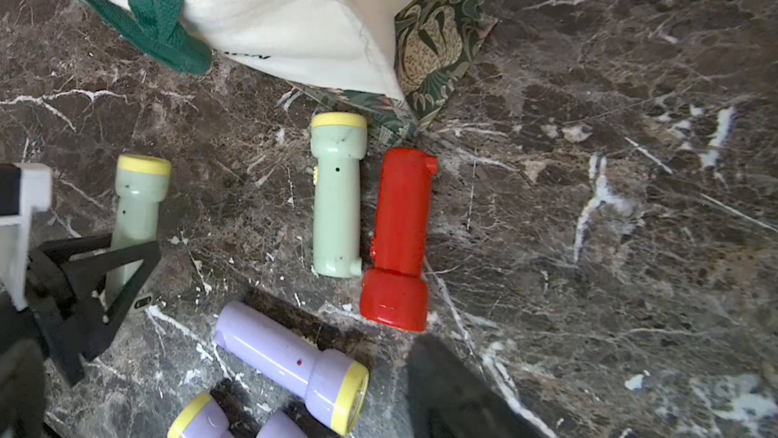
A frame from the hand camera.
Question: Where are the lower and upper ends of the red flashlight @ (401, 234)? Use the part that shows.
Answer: (392, 326) and (409, 148)

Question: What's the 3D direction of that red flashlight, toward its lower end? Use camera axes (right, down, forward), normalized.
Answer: (-0.14, 0.98, -0.14)

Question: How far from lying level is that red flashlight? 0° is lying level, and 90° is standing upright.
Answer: 5 degrees

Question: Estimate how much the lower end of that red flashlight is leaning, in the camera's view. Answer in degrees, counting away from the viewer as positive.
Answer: -7

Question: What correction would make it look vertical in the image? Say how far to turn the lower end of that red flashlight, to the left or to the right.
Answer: turn it right by 6 degrees

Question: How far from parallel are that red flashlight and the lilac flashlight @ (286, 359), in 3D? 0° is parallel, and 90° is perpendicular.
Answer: 79 degrees

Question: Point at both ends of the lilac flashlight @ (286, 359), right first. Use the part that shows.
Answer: (361, 408) and (220, 315)

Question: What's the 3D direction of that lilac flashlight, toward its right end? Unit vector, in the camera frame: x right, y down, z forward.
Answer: (0.93, 0.30, -0.23)

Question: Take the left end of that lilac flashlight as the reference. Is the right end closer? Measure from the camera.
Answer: yes

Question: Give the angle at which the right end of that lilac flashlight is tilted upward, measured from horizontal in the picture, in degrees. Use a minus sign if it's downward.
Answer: -33

